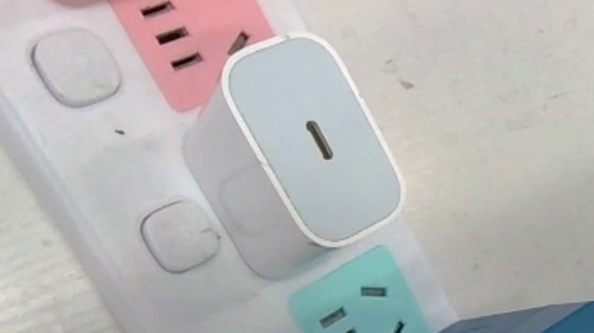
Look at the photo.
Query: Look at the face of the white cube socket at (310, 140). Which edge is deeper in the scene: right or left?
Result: Right
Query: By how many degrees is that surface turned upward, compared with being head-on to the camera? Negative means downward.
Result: 18
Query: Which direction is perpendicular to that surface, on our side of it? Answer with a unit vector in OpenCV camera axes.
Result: x=0.23, y=-0.27, z=-0.94
